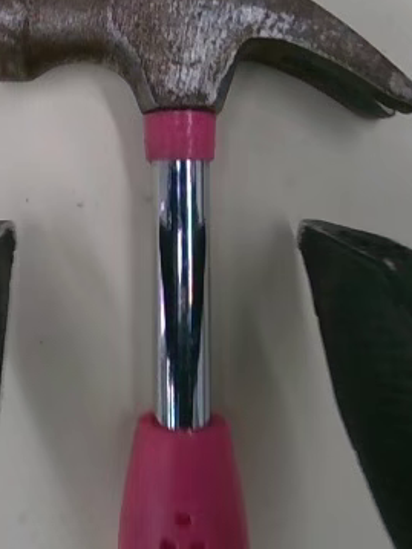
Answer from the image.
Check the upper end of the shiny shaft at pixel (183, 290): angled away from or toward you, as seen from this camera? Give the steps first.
Ends: upper (183, 161); lower (182, 429)
Axis, lower to upper (right, down, forward): x=0.01, y=-0.99, z=-0.13
Result: Toward
